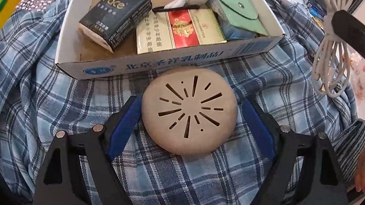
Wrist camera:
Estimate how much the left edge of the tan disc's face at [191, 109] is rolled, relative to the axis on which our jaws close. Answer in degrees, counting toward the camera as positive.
5
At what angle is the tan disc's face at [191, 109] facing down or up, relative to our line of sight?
15° up
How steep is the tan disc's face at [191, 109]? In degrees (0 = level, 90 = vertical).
5°
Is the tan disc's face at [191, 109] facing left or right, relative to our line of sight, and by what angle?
7° right
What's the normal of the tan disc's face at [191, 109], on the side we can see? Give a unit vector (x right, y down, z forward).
(0.06, -0.30, -0.95)
